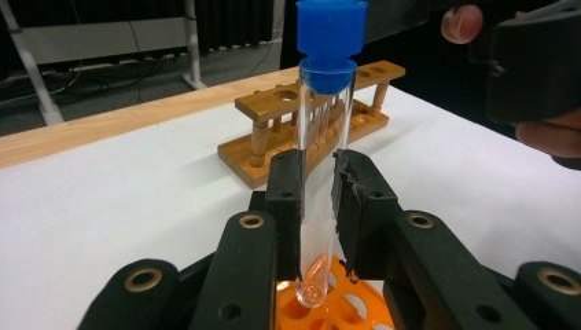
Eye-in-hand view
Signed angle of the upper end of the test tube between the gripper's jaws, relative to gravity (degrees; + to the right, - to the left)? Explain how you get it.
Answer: Ends: upper (322,60); lower (314,307)
Axis, lower to upper (right, down, forward): x=-0.02, y=-0.83, z=-0.55
Up: x=0.11, y=-0.78, z=-0.62
Result: -9
